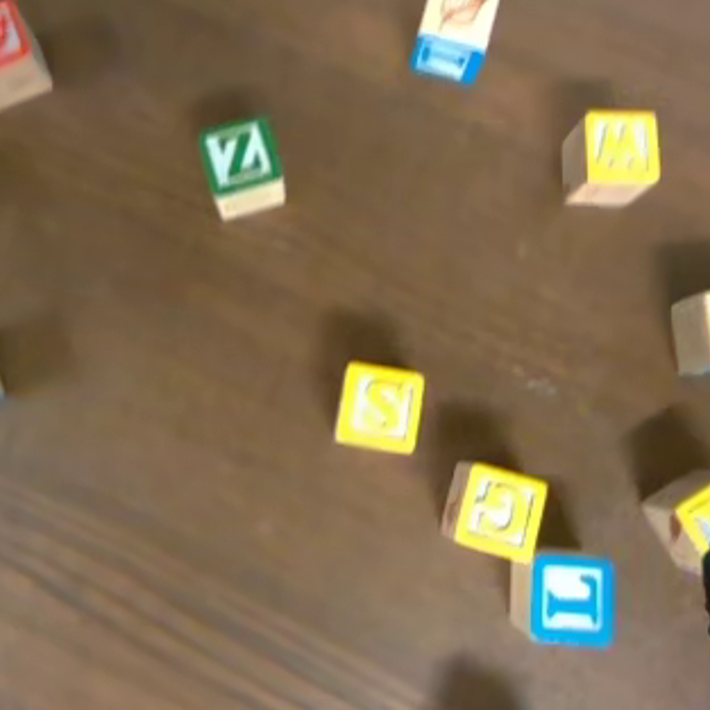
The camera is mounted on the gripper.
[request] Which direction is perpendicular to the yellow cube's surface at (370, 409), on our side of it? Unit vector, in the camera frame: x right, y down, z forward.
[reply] (0.01, -0.02, -1.00)
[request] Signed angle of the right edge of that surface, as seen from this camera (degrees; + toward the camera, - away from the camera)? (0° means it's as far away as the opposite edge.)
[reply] -2
